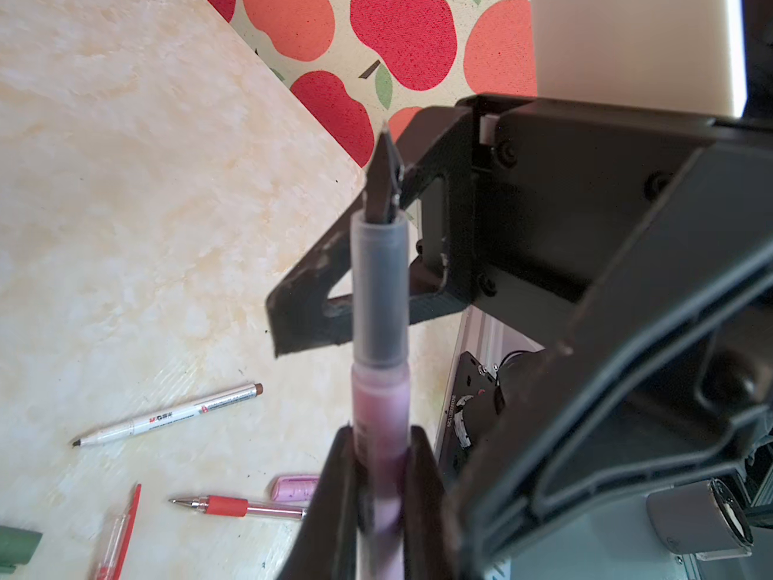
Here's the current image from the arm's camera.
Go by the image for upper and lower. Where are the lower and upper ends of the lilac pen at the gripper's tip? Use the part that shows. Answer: (384, 579) and (377, 128)
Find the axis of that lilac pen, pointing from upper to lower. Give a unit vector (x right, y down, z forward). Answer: x=0.01, y=0.91, z=0.42
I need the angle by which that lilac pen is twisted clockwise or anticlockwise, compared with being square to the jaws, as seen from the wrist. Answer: Anticlockwise by 1 degree.
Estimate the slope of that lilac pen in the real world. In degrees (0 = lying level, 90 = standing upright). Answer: 41 degrees.
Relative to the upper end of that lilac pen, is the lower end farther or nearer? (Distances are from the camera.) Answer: Farther.
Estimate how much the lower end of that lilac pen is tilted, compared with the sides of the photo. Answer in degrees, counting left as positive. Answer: -1
